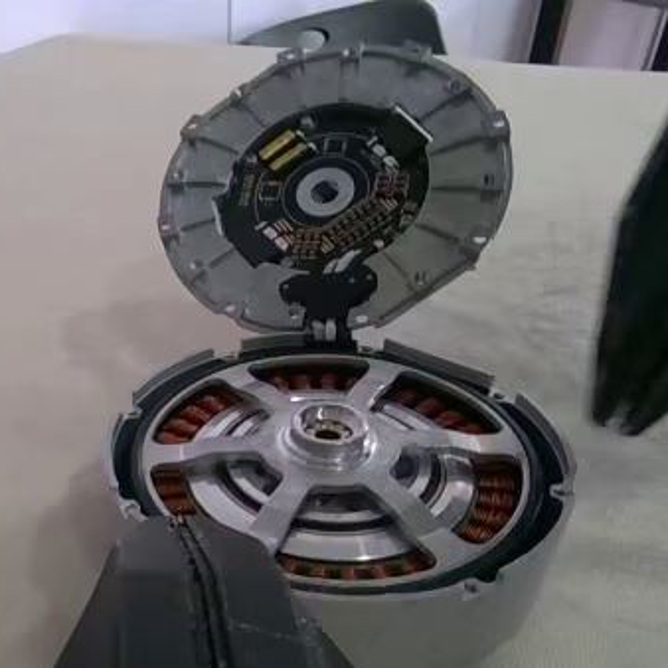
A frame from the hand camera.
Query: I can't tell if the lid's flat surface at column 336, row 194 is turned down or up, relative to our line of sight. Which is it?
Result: Down.
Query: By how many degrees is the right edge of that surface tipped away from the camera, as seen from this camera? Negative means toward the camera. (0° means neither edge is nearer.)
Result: -2
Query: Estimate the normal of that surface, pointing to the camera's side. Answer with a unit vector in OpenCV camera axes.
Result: (-0.04, 0.32, -0.95)
